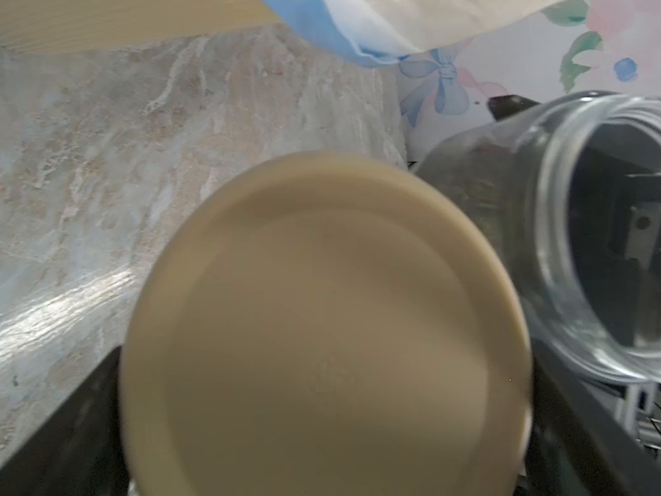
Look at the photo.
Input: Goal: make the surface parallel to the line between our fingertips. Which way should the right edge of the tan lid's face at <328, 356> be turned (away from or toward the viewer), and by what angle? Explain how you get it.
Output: Normal (right, down, forward): x=0.12, y=0.17, z=-0.98
Line between the fingertips: x=1.00, y=0.00, z=0.00
Result: turn it 7 deg toward the viewer
